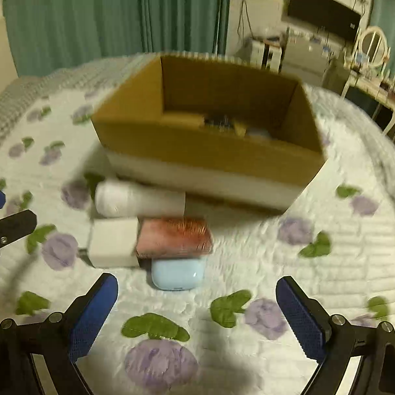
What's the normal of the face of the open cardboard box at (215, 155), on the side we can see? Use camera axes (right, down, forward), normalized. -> x=-0.20, y=0.80, z=-0.57
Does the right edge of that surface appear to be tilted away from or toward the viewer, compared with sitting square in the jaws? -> Toward
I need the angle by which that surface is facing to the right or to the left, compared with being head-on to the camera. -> Left by 11°
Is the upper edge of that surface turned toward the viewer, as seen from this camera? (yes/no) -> Yes
